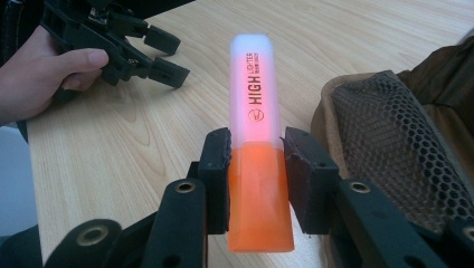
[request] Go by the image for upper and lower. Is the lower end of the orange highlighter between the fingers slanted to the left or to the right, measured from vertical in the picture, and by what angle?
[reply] 3° to the right.
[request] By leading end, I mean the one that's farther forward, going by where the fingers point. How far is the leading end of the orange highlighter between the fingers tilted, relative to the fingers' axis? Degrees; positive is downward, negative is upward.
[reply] -42
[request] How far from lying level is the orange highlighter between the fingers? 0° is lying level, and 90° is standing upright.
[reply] 10°.
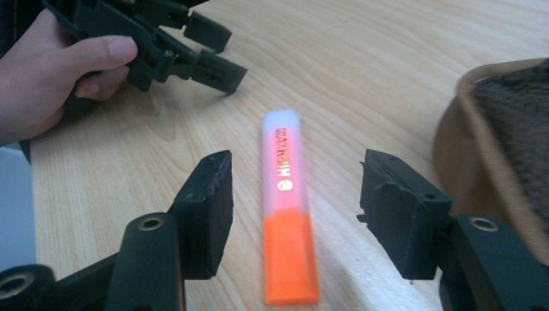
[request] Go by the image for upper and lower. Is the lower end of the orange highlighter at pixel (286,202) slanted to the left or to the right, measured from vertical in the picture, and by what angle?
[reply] 5° to the right.
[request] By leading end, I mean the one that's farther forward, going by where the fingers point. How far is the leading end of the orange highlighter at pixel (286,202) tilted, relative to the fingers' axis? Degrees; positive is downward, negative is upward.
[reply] -33
